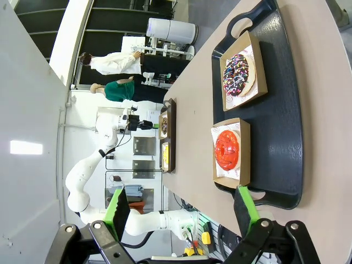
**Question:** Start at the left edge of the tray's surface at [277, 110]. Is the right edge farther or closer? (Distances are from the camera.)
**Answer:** closer

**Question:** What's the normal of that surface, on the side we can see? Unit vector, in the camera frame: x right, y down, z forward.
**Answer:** (-0.96, -0.05, -0.28)

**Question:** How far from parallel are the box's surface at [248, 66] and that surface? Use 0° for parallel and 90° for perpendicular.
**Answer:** 7°

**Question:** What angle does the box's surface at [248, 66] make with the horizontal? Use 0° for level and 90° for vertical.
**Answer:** 5°

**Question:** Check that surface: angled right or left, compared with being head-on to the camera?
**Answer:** left

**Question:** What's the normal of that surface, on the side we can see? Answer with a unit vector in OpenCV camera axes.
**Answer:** (-0.92, -0.07, -0.39)

